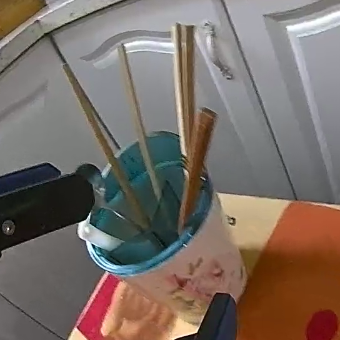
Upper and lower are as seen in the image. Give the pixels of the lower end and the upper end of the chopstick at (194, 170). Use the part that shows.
(183, 232) and (207, 108)
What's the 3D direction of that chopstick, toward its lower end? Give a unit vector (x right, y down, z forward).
(-0.08, 0.69, 0.72)
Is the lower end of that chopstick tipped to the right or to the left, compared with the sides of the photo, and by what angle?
left by 11 degrees
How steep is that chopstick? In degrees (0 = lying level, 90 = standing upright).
57 degrees
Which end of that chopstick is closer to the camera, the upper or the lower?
upper
